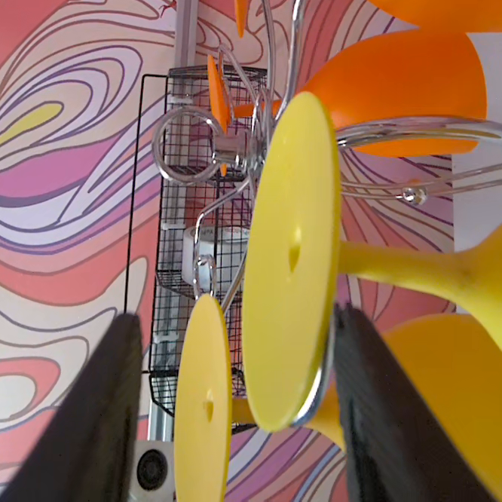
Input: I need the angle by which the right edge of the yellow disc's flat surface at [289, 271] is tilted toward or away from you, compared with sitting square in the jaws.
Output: Toward by 77°.
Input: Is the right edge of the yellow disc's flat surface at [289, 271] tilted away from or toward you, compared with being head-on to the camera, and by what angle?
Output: Toward by 73°.
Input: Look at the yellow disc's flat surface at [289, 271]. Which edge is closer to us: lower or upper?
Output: Lower.
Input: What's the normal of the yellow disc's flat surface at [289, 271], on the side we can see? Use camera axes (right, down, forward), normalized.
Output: x=-0.97, y=-0.14, z=-0.21
